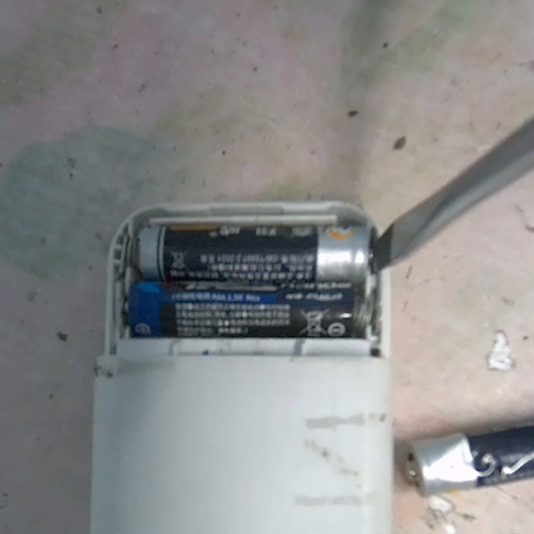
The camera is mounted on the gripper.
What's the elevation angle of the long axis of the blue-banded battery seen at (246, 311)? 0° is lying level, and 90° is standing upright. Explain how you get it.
Ends: left (127, 309); right (367, 313)
Axis, right to left (right, down, forward): x=-1.00, y=-0.02, z=0.00
Up: x=-0.09, y=-0.29, z=-0.95
Result: 6 degrees
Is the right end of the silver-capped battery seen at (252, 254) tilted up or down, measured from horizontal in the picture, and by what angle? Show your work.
Ends: right (370, 256); left (136, 252)
Result: 1 degree down
